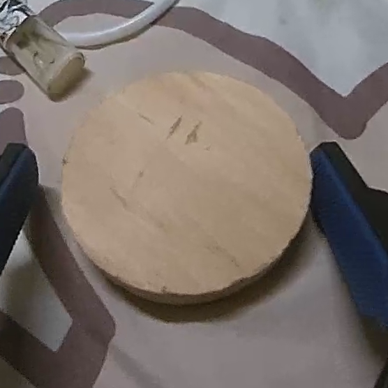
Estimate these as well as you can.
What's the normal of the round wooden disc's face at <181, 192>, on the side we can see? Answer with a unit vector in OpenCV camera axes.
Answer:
[-0.02, -0.38, -0.92]
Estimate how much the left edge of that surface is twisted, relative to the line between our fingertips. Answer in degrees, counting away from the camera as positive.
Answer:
4
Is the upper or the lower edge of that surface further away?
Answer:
the upper edge
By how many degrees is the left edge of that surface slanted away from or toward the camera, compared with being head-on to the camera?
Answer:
3 degrees away from the camera
